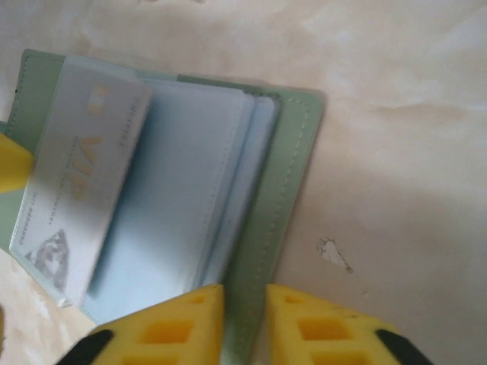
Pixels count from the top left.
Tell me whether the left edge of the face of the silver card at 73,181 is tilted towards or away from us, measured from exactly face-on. away
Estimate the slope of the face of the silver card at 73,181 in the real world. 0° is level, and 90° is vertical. 3°
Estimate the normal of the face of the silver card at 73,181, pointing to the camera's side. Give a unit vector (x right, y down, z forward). x=-0.44, y=-0.02, z=-0.90
